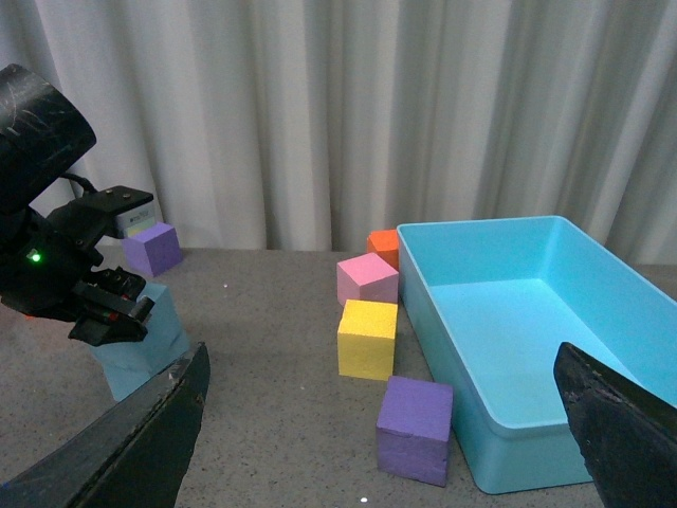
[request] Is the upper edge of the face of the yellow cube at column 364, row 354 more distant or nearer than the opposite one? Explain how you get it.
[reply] Normal (right, down, forward): [-0.21, 0.53, -0.82]
Result: Nearer.
